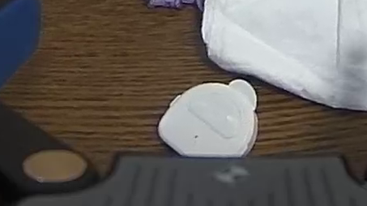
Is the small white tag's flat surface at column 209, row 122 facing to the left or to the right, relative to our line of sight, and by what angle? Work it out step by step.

Normal (right, down, forward): (-0.13, -0.33, -0.93)
Result: 6° to the left.

